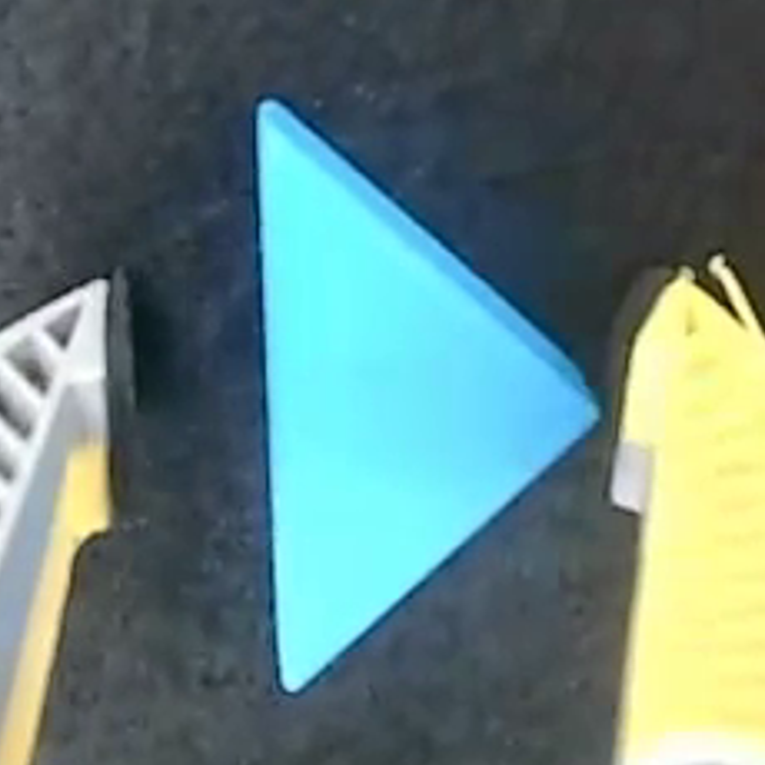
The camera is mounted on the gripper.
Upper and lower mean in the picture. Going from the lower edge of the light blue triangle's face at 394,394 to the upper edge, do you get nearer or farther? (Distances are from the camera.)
Nearer
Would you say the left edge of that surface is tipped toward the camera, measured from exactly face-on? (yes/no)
Yes
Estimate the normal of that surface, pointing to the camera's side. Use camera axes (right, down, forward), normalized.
(0.13, 0.40, -0.91)
